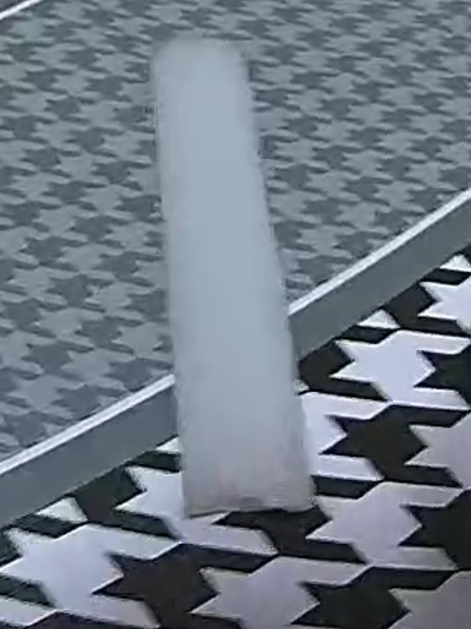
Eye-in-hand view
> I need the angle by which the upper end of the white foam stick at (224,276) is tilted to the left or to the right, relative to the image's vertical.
5° to the left
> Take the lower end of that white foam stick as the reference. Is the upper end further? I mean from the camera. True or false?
true
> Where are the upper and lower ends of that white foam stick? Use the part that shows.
(200,37) and (245,515)
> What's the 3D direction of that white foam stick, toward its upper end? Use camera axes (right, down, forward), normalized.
x=-0.09, y=-0.90, z=0.43
